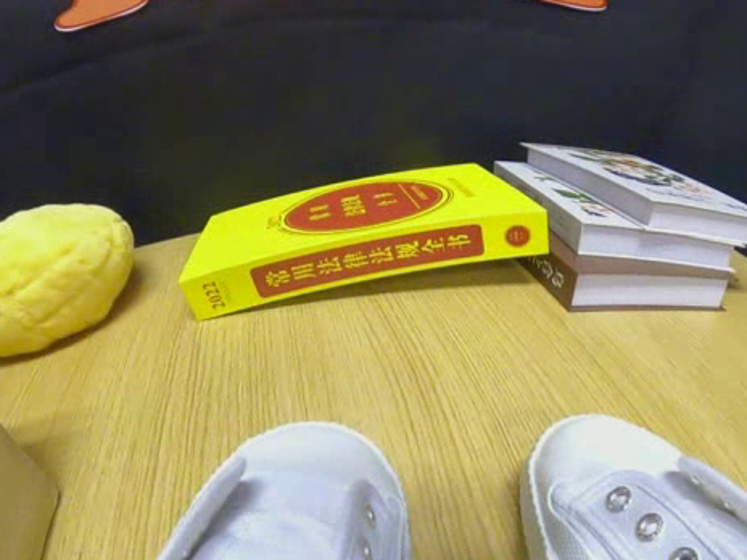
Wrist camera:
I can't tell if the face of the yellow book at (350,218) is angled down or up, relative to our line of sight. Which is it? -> Up.
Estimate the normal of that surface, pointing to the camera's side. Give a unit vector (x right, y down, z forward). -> x=-0.19, y=-0.87, z=-0.46
